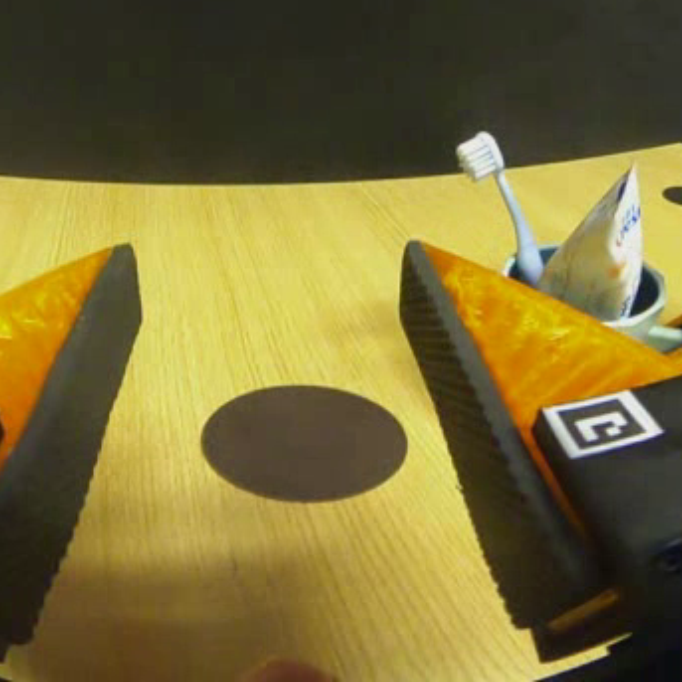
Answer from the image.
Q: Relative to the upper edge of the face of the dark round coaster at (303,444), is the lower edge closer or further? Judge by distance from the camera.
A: Closer.
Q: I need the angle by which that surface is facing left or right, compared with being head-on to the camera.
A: Right by 8 deg.
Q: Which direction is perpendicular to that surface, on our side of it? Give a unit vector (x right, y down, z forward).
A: [0.14, -0.72, -0.68]
